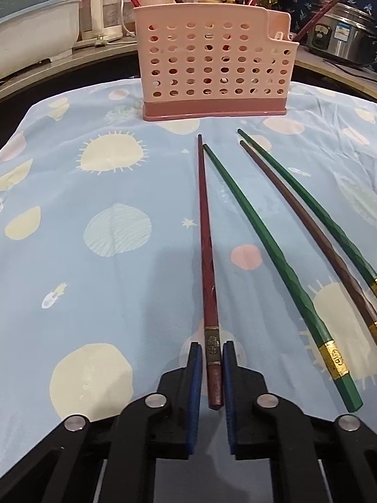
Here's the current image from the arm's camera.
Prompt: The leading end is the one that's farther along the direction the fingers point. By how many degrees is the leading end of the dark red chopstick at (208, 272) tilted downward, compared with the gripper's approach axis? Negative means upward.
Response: -42

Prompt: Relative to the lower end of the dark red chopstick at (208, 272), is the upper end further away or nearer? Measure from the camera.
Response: further away

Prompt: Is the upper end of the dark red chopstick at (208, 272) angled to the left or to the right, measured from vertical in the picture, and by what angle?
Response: to the left by 4 deg

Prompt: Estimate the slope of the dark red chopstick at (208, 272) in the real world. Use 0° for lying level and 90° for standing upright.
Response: 1 deg

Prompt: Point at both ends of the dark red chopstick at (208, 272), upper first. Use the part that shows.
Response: (199, 135) and (217, 410)

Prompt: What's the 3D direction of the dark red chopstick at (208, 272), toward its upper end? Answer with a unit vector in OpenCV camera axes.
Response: x=-0.01, y=-0.77, z=0.64

